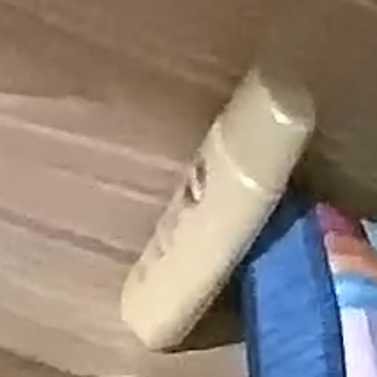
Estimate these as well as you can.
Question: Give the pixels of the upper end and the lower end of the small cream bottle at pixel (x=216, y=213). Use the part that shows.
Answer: (x=287, y=78) and (x=140, y=344)

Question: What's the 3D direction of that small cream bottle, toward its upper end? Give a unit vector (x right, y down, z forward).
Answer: (0.42, -0.76, -0.49)

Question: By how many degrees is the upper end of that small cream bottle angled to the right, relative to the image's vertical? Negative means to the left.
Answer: 29

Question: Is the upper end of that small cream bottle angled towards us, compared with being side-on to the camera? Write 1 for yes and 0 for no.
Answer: 1

